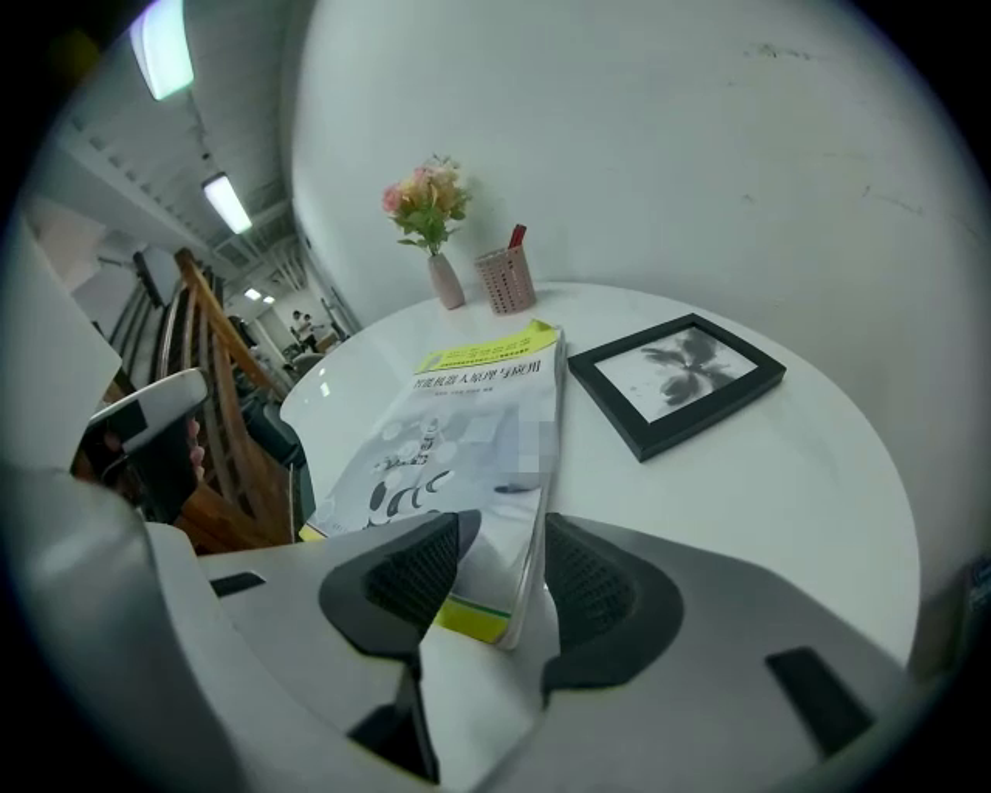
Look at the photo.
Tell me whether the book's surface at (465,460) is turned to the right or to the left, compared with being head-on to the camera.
To the left.

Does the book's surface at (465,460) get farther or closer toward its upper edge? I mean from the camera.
Farther.

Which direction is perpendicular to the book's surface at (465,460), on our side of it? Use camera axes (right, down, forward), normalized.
(-0.35, -0.73, -0.59)

